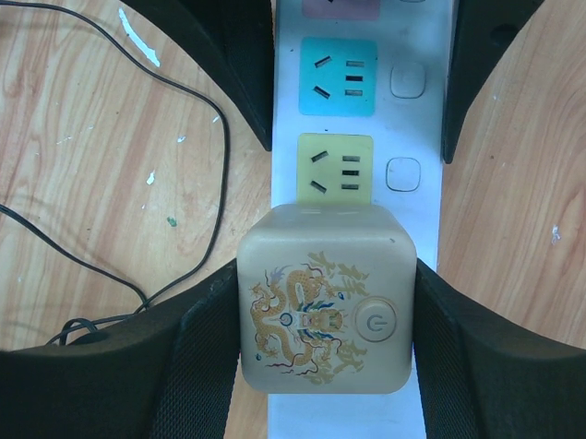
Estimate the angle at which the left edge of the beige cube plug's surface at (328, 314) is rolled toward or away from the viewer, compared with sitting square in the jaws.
0 deg
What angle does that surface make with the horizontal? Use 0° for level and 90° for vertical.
2 deg
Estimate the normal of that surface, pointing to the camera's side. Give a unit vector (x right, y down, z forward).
x=-0.12, y=0.07, z=-0.99
